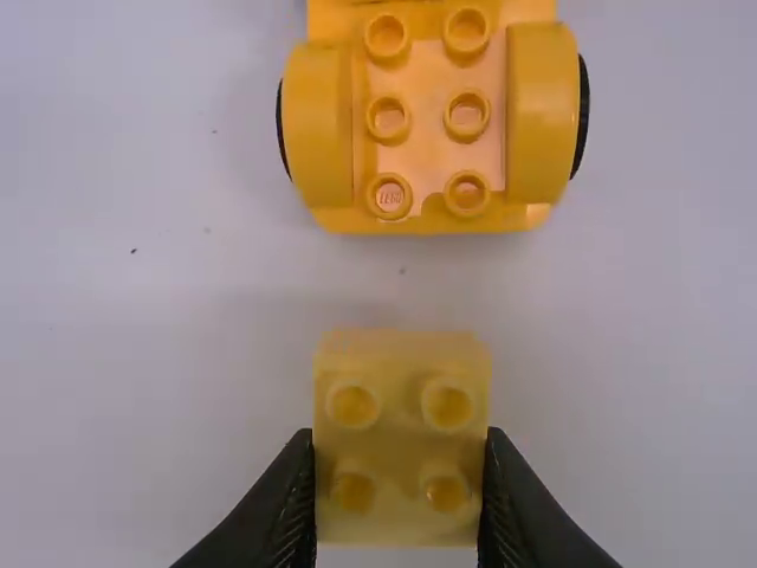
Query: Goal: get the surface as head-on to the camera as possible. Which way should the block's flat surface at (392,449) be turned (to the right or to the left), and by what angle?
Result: Turn it to the right by 3 degrees
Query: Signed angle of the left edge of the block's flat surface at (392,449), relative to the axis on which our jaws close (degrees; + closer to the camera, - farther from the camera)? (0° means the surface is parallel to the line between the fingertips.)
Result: -3
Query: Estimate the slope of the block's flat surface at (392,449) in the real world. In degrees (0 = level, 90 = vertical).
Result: 4 degrees
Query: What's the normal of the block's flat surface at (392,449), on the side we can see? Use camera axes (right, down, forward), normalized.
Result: [-0.08, 0.07, -0.99]
